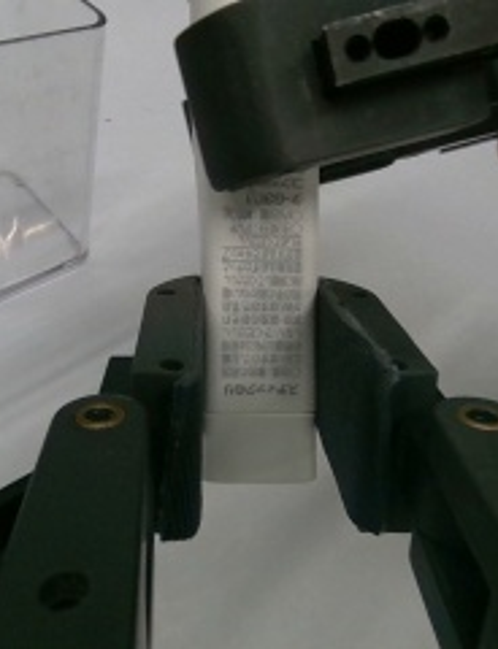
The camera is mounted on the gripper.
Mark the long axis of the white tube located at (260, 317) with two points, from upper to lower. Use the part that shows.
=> (254, 151) and (265, 483)
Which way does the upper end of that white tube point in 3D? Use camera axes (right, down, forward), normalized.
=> (-0.04, -0.99, -0.11)
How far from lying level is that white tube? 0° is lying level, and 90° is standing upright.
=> 44 degrees
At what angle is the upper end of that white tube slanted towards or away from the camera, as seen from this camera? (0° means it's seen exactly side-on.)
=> 6 degrees towards
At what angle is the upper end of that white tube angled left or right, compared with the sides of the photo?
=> 2 degrees left
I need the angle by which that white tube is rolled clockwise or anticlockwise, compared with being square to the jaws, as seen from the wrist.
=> 2 degrees anticlockwise
